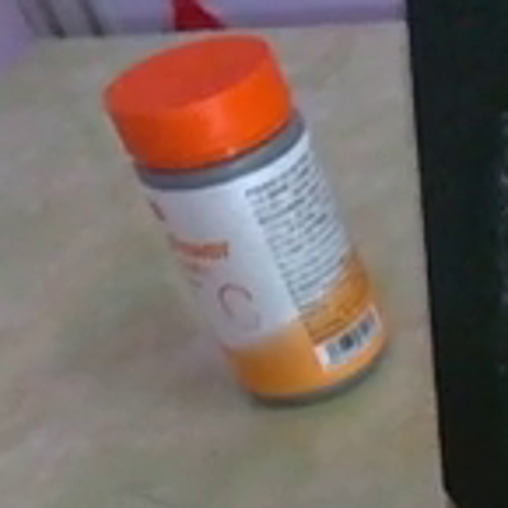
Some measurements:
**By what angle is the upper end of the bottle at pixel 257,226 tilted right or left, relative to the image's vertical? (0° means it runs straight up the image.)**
24° left

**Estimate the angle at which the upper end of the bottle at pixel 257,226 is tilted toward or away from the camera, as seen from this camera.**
24° toward

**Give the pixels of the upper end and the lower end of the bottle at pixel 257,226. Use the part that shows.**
179,46 and 330,393

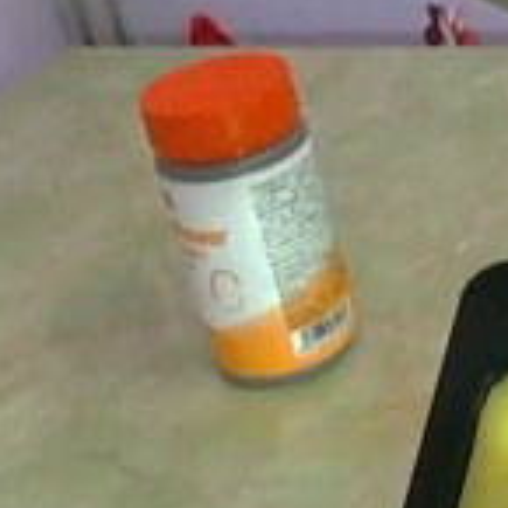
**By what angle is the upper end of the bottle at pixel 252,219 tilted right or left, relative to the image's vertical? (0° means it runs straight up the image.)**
13° left

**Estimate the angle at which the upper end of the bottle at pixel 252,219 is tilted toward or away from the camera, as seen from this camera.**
23° toward

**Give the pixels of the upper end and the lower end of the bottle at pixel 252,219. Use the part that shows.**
214,57 and 290,380

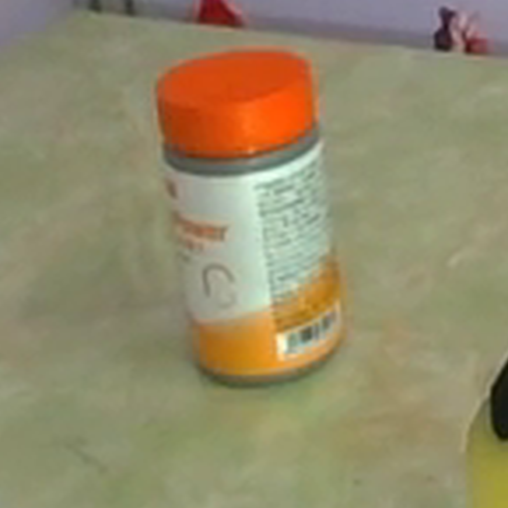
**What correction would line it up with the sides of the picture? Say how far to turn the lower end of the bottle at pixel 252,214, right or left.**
turn it 6° left

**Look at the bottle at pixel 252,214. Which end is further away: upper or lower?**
lower

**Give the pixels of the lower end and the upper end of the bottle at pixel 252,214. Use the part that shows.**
269,382 and 235,50

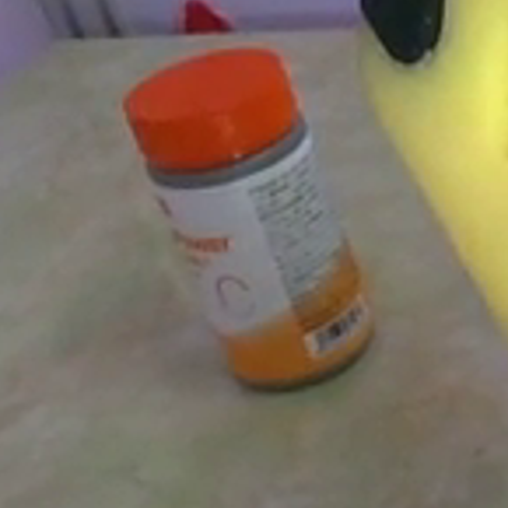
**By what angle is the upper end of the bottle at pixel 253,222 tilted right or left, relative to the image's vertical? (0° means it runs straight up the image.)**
23° left

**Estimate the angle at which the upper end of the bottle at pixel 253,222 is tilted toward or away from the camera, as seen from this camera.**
24° toward

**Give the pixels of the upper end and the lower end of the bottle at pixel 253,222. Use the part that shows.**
185,59 and 320,380

